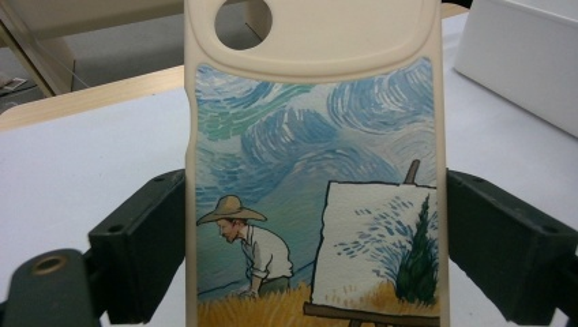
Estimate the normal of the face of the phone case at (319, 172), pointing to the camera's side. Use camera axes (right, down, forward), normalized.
(0.01, -0.02, -1.00)
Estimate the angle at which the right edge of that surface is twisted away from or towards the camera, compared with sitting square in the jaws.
1° away
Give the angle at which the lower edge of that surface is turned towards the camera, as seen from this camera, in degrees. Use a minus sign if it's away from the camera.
0
